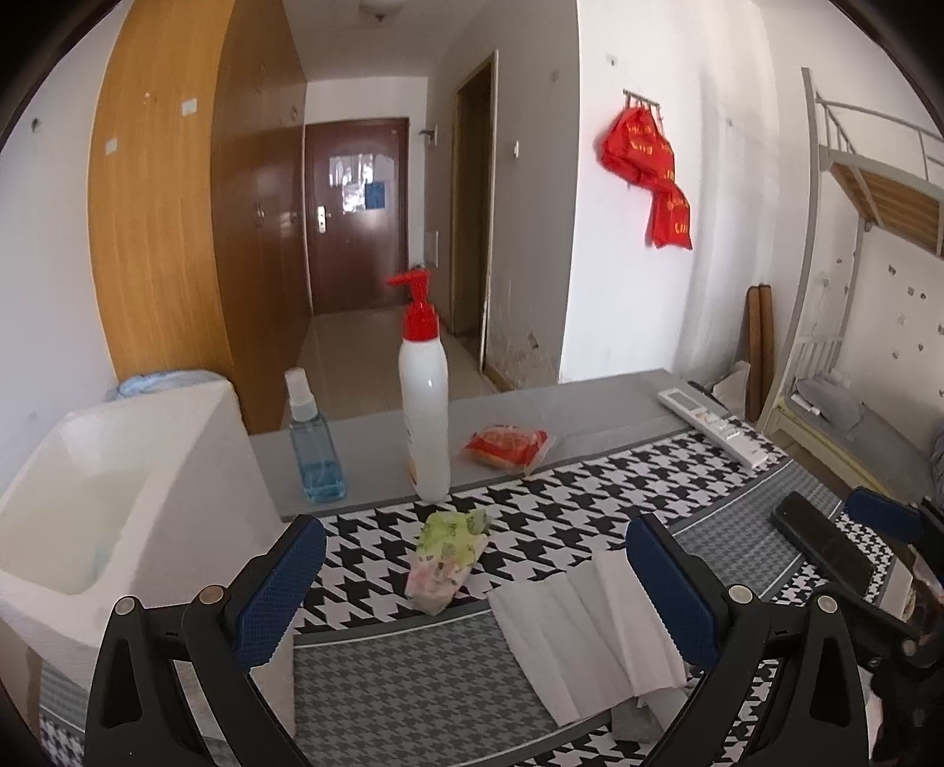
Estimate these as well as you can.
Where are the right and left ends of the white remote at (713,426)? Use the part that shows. (764,464) and (660,390)
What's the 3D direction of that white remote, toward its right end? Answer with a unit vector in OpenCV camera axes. (0.36, 0.42, -0.83)
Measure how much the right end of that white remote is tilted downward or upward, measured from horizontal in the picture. down by 36°
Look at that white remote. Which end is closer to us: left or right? right
